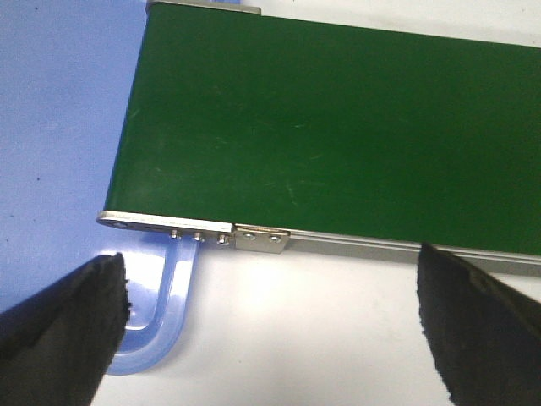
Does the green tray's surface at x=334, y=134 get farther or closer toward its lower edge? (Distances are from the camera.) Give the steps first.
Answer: Normal (right, down, forward): (0.06, -0.27, -0.96)
Result: Closer.
